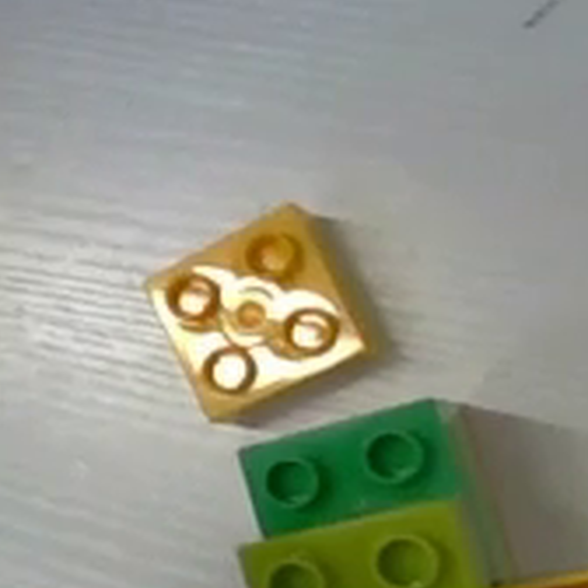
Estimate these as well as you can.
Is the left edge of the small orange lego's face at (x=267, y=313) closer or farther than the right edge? farther
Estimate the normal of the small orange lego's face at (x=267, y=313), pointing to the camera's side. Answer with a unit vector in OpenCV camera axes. x=-0.22, y=-0.10, z=-0.97
